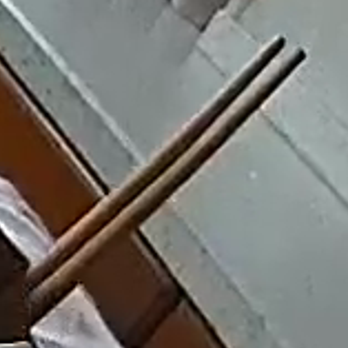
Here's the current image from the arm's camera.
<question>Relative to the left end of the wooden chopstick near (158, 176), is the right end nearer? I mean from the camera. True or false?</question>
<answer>false</answer>
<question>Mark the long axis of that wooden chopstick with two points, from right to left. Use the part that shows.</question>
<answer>(295, 41) and (13, 304)</answer>
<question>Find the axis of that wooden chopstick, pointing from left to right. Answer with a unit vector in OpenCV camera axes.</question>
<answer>[0.73, -0.64, 0.26]</answer>
